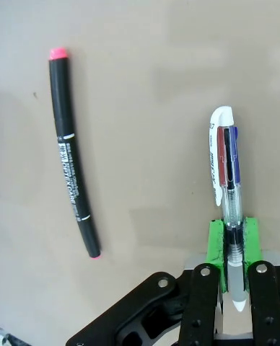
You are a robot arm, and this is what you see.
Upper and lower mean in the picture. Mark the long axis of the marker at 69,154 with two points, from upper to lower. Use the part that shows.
58,48 and 96,258
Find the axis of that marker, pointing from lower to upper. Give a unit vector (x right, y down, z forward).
[-0.11, -0.91, -0.39]
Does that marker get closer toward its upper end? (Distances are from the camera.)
Yes.
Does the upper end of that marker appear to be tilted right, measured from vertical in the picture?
No.
